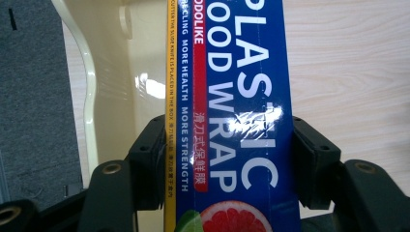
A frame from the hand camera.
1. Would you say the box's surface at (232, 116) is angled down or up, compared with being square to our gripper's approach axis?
up
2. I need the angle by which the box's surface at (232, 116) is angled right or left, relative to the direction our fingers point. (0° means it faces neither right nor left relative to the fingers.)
right by 5 deg
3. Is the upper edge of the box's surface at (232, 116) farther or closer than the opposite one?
farther
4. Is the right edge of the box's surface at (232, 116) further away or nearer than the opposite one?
further away
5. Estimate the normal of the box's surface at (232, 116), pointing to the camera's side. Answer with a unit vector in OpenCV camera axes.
x=0.07, y=-0.20, z=-0.98
